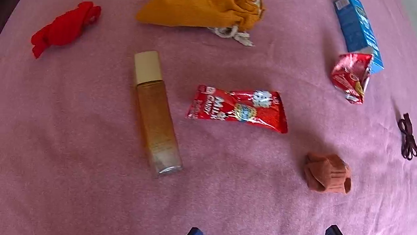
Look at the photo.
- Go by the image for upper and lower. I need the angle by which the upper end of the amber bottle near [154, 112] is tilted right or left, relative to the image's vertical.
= left by 10°
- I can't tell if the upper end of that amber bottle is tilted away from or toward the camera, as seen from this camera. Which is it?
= away
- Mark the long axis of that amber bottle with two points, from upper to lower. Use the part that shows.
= [147, 50] and [168, 173]
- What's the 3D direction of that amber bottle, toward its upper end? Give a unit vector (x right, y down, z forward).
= (-0.23, -0.95, 0.19)
